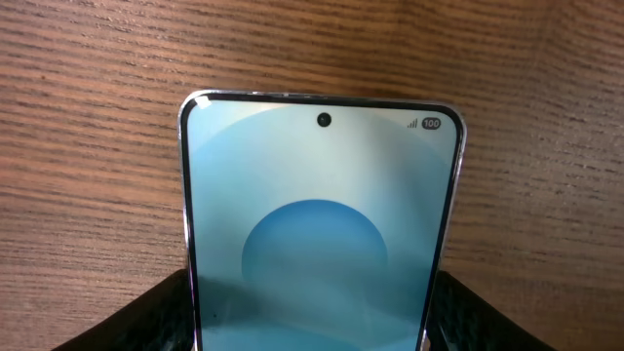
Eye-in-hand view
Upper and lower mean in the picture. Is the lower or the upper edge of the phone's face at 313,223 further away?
Lower
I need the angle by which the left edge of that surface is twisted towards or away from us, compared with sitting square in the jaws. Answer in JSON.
{"direction": "towards", "degrees": 1}
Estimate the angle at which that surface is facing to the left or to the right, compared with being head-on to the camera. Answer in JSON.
{"direction": "right", "degrees": 1}
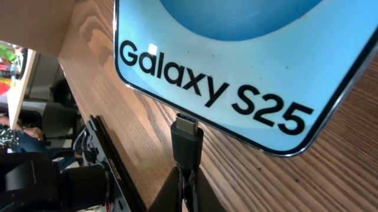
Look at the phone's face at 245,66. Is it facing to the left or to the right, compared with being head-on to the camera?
Left
